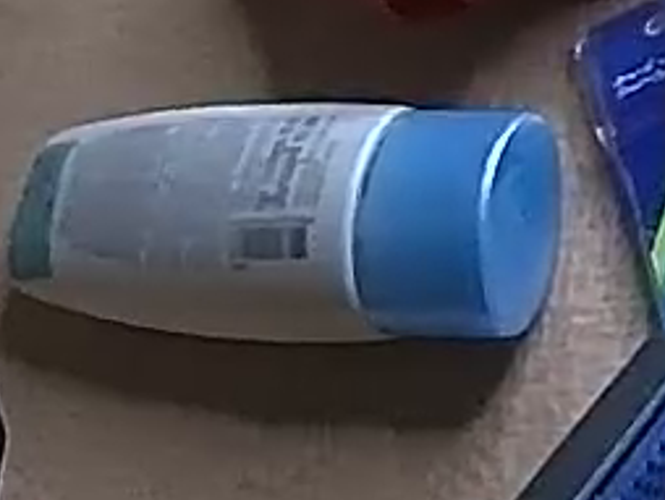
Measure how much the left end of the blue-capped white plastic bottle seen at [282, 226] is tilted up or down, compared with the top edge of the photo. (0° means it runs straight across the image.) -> 0 deg.
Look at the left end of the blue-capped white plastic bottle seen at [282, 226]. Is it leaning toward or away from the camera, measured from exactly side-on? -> Away.
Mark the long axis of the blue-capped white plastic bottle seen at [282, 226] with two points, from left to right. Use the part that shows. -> [5, 225] and [563, 220]
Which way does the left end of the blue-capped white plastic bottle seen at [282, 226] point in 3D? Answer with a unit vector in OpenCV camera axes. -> [-0.79, 0.03, 0.62]
